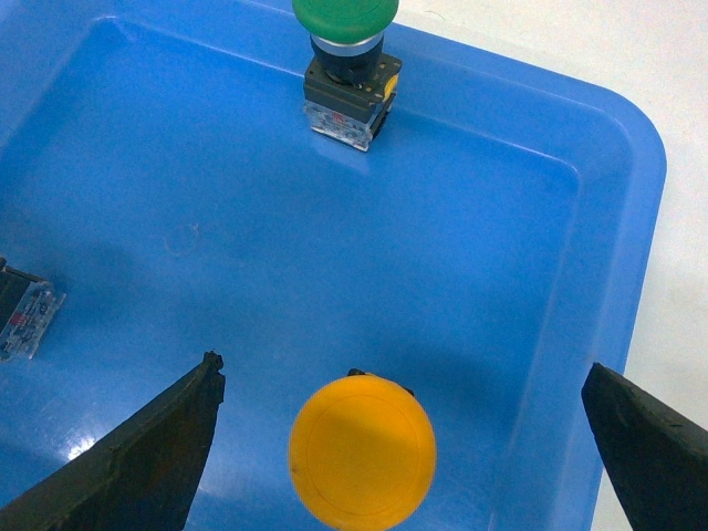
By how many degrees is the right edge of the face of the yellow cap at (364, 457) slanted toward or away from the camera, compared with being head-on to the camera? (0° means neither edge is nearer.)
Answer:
0°.
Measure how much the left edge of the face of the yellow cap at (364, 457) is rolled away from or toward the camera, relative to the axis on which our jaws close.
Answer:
Away from the camera by 1°.
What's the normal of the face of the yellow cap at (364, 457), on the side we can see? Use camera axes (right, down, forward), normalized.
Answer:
(-0.03, -0.29, -0.96)
